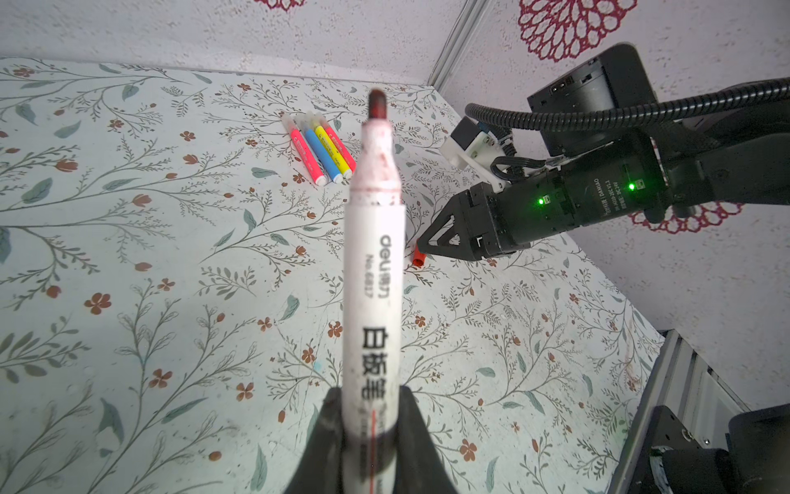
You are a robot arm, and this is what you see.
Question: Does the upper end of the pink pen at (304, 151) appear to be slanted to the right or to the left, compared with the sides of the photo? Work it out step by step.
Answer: Ends: upper (283, 113); lower (323, 186)
Result: To the left.

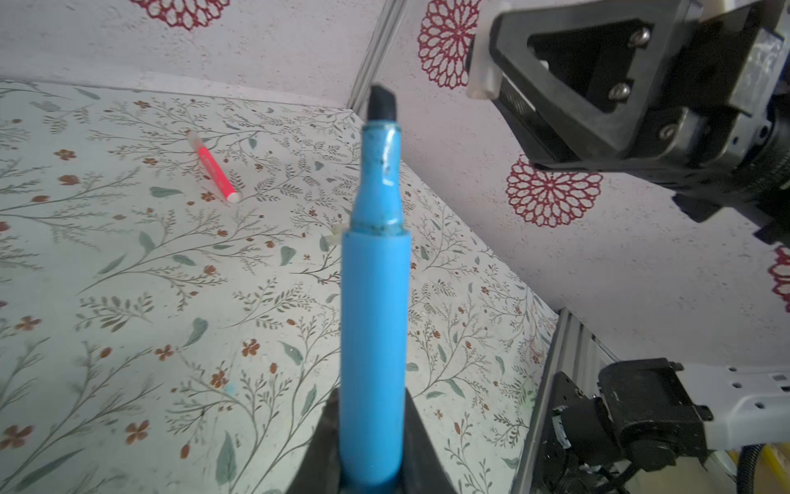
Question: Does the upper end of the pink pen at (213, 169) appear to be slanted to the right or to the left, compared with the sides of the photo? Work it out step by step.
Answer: Ends: upper (189, 131); lower (235, 203)
Result: To the left.

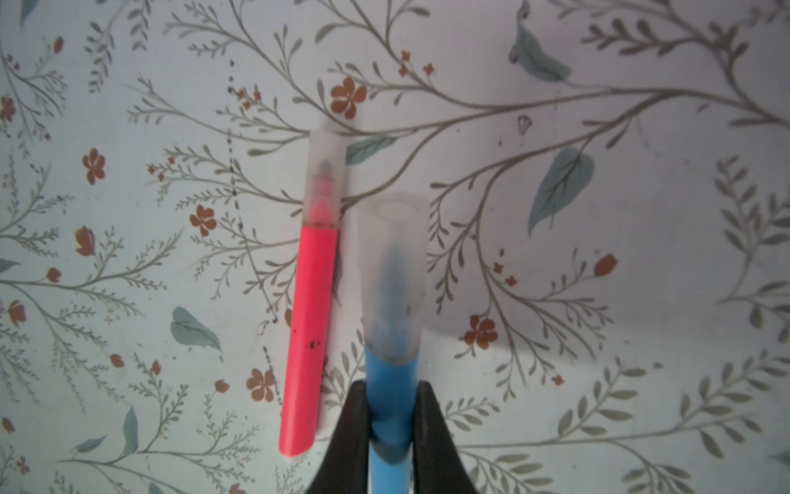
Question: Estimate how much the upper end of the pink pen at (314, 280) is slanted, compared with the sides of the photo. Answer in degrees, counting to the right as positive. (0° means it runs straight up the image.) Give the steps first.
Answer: Ends: upper (332, 132); lower (294, 456)
Result: 7

